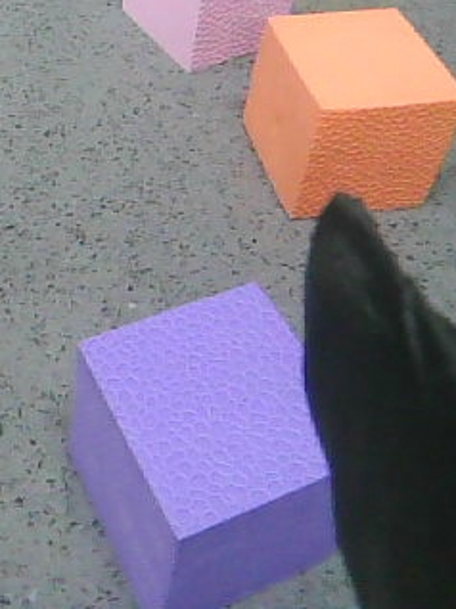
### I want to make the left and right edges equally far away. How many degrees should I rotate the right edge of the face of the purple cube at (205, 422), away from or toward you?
Turn it 10° toward me

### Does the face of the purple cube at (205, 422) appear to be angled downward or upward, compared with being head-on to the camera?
Up

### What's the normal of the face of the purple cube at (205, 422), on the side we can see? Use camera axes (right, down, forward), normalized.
(0.16, -0.62, -0.77)

